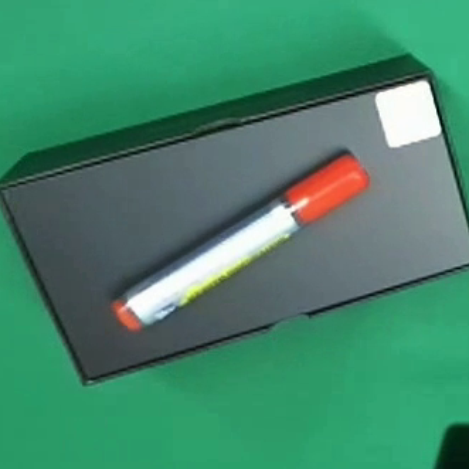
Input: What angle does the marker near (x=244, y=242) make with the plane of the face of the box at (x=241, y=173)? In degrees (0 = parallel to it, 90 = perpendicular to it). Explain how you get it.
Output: Ends: left (x=120, y=323); right (x=362, y=166)
Axis, right to left (right, down, forward): (-0.81, 0.56, 0.16)
Other normal: (-0.04, 0.20, -0.98)
Result: 0°
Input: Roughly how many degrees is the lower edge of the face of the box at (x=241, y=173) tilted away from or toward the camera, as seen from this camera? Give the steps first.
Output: Normal (right, down, forward): (-0.04, 0.20, -0.98)
Result: Away from the camera by 9°
